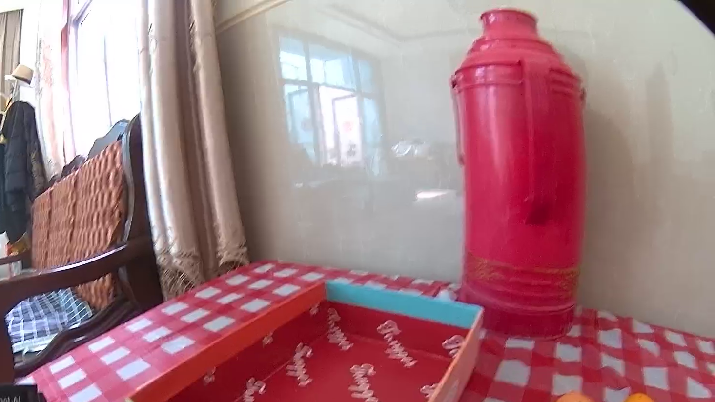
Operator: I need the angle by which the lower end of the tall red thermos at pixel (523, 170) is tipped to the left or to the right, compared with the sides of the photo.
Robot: 4 degrees right
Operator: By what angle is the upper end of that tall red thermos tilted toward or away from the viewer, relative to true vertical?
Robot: 2 degrees toward
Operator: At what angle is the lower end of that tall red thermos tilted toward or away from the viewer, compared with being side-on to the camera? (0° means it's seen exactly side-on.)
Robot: 4 degrees away
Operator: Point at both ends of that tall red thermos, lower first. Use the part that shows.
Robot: (520, 336) and (495, 9)
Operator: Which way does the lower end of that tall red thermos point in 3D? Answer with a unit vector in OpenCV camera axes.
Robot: [0.14, 0.98, 0.12]
